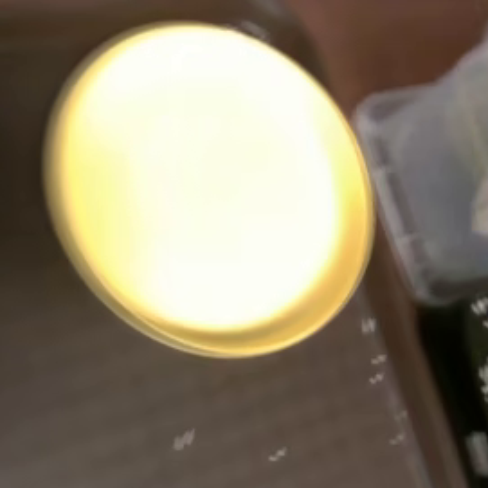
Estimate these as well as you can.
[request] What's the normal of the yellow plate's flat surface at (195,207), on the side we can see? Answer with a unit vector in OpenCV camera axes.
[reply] (0.46, -0.26, -0.85)
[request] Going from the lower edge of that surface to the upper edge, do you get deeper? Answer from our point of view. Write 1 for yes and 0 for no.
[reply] 1
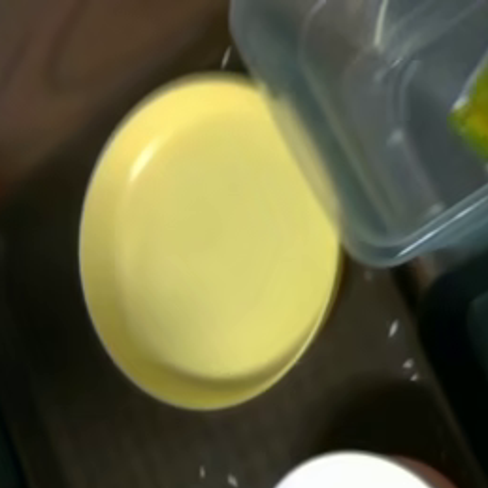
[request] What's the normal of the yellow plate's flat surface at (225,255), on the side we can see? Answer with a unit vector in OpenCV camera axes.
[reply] (-0.63, -0.09, -0.77)
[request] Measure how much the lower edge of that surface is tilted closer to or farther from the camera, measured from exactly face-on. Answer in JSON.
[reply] {"direction": "closer", "degrees": 6}
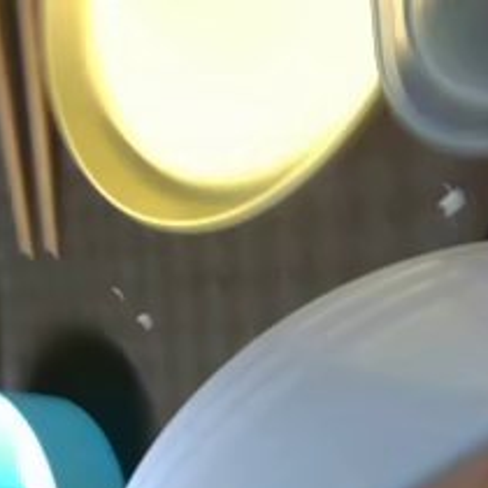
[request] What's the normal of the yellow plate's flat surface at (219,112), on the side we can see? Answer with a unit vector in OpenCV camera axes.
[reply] (-0.69, -0.01, -0.73)
